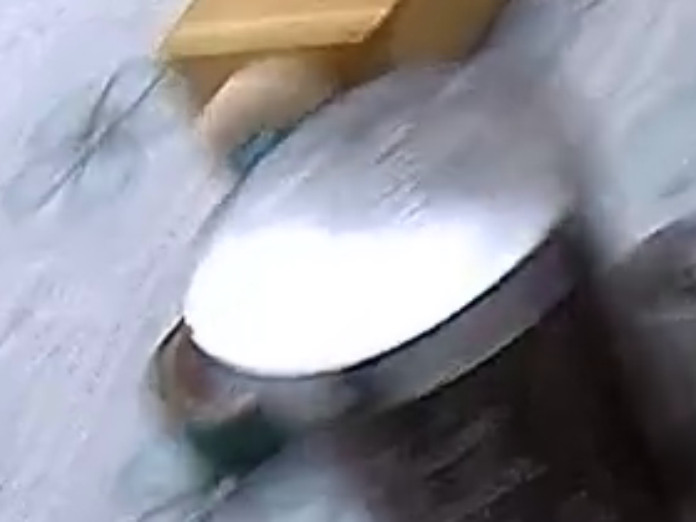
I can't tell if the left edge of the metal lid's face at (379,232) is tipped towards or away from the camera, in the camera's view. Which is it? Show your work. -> Normal (right, down, forward): x=-0.42, y=-0.67, z=-0.61
Result: Away
